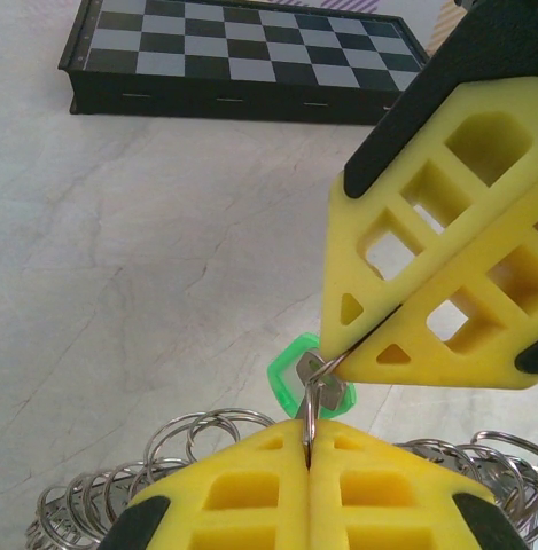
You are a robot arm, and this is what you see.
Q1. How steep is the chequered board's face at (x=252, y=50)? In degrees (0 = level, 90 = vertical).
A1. 0°

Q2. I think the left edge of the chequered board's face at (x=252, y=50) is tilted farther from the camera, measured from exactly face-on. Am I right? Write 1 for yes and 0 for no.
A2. 0

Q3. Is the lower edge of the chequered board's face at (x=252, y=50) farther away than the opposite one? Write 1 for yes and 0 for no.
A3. 0

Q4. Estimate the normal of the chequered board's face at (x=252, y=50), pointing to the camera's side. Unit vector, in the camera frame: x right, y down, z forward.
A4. x=0.09, y=-0.63, z=-0.77

